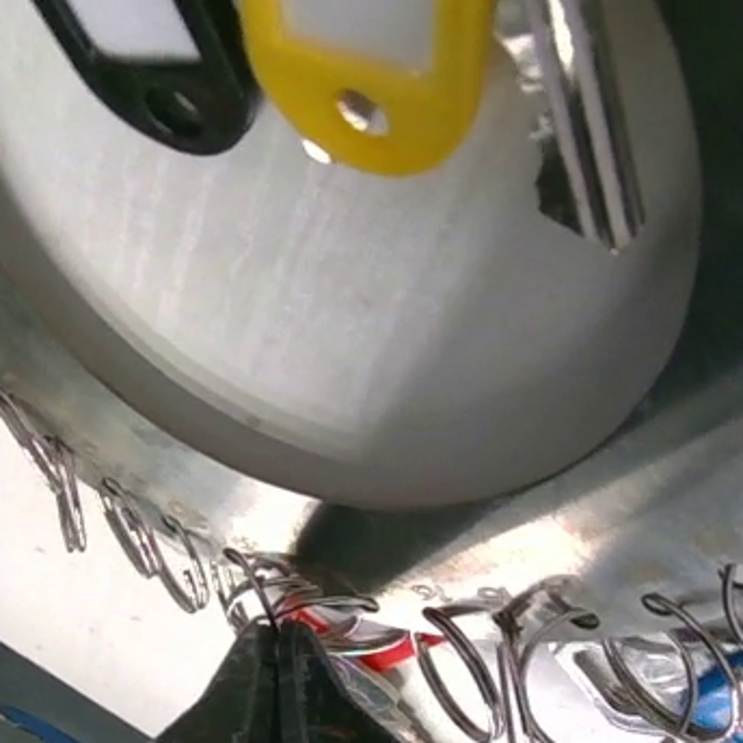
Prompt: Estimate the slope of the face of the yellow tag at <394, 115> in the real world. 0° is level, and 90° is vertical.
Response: 8 degrees

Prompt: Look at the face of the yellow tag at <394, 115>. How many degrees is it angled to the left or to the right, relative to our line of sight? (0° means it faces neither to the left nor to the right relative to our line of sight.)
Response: left by 24 degrees

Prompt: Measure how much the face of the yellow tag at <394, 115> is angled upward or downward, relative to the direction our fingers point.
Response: down by 10 degrees

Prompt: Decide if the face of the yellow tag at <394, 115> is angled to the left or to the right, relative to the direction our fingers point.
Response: left

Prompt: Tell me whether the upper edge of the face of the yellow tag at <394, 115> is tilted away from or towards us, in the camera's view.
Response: towards

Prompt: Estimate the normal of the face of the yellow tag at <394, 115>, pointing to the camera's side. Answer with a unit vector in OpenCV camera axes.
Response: (-0.36, 0.71, -0.61)

